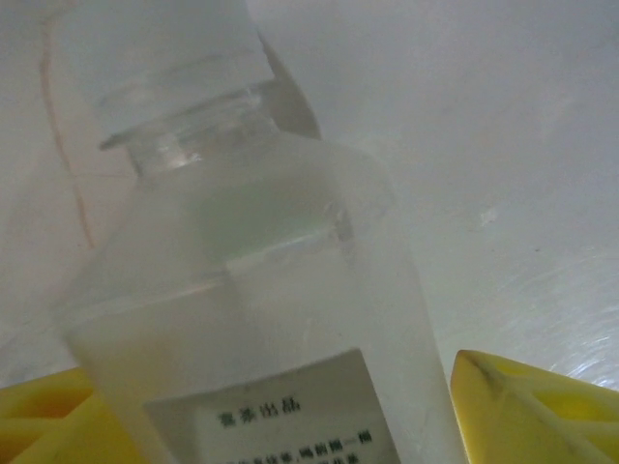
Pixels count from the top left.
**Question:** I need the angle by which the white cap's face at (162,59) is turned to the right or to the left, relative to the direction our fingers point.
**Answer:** 3° left

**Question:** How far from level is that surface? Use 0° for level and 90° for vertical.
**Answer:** 1°

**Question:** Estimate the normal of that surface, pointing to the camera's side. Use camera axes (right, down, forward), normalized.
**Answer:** [-0.06, 0.36, -0.93]

